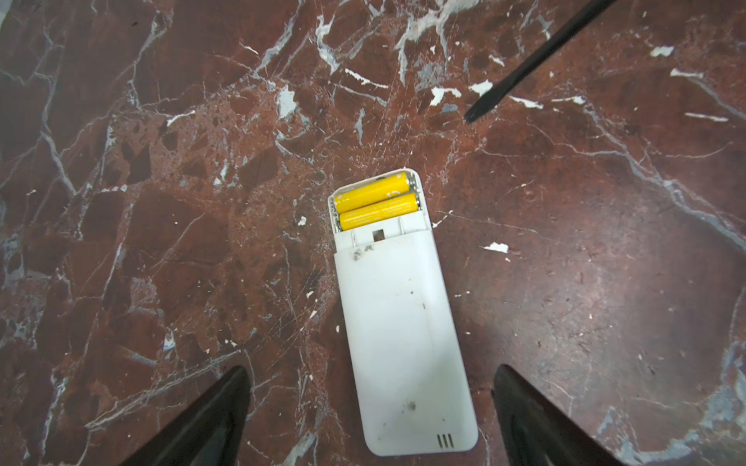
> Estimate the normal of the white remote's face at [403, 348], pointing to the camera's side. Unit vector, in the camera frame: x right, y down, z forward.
x=-0.26, y=-0.11, z=-0.96
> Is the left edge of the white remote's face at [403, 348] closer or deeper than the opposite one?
Deeper
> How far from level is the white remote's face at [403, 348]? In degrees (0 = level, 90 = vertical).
1°
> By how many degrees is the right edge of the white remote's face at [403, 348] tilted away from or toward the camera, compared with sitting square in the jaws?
16° toward the camera
